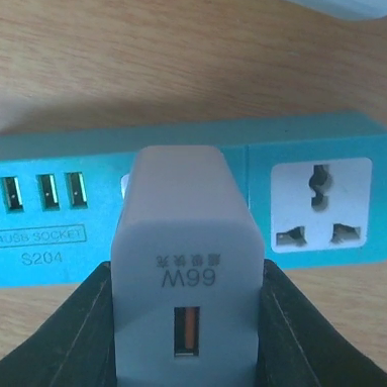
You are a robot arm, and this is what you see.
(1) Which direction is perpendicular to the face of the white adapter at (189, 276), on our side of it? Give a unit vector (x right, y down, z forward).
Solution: x=0.07, y=0.35, z=-0.93
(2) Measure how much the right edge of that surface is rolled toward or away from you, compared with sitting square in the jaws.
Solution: 3° away from me
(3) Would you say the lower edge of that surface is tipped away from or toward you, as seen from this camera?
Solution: Away from me
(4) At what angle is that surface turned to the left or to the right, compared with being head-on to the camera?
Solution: 4° to the right
